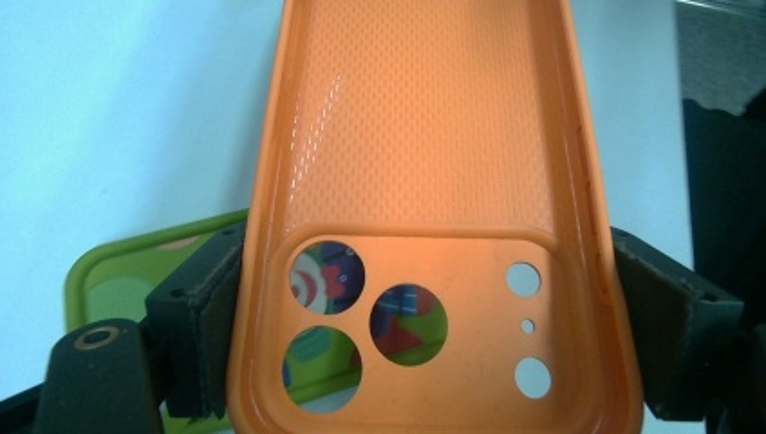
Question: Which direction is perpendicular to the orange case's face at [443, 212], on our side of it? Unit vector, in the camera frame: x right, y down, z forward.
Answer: (0.00, -0.38, -0.93)

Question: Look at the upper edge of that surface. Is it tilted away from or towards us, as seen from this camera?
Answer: away from us

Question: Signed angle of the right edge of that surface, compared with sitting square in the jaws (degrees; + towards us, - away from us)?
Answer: 0

